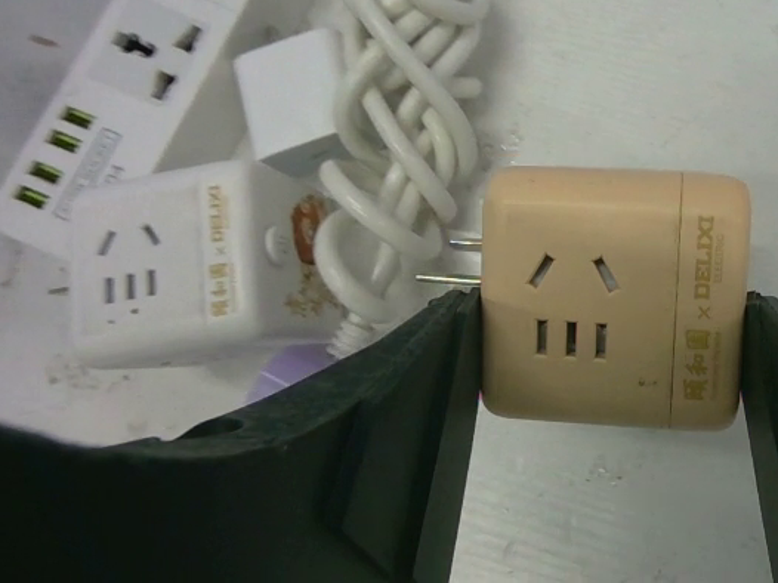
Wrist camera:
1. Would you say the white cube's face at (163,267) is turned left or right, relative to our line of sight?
left
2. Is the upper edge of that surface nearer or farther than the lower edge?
farther
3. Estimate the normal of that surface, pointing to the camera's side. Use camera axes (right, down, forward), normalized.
[-0.39, -0.09, -0.92]
